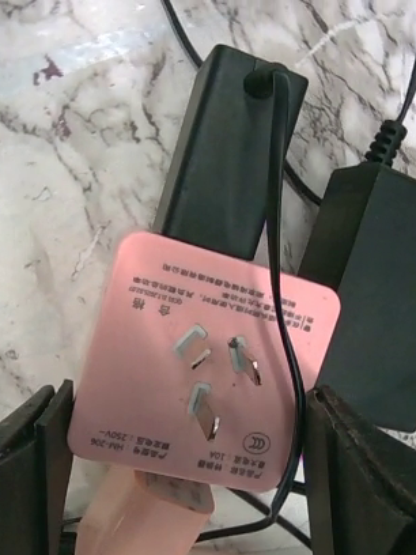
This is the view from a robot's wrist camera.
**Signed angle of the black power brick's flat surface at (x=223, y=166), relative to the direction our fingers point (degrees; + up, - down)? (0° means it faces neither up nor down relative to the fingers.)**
41

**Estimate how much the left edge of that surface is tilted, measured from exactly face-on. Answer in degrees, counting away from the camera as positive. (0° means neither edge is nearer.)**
-9

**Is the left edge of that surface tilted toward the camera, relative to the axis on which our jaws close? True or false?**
true

